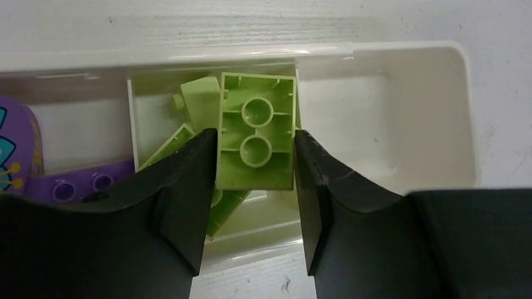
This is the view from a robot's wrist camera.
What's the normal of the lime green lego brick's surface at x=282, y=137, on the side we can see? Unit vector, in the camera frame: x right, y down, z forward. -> [0.08, 0.01, -1.00]
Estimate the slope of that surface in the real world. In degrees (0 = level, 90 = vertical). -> 14 degrees
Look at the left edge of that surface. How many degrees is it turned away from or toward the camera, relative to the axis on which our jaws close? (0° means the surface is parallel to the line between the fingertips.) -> 6 degrees toward
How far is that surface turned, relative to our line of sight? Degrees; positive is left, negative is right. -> -8
